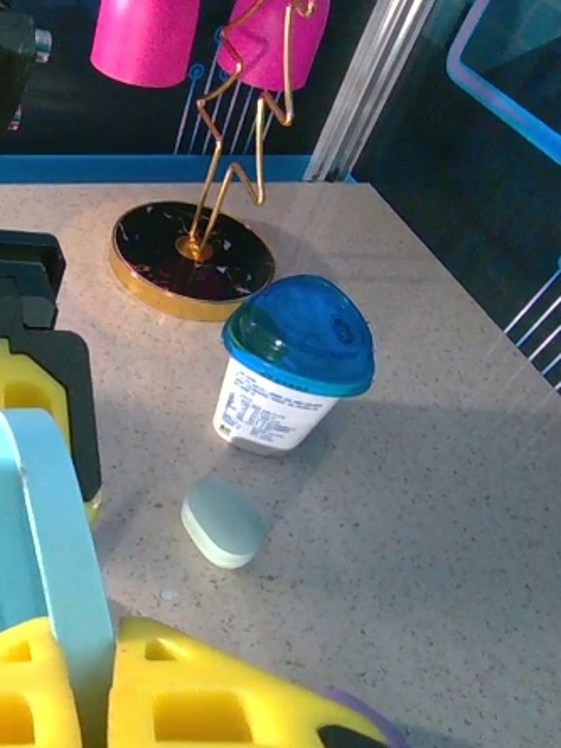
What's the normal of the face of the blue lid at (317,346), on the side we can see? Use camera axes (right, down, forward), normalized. [0.35, -0.60, -0.72]
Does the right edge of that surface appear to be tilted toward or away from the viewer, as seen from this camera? Away
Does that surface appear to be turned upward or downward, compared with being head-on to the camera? Up
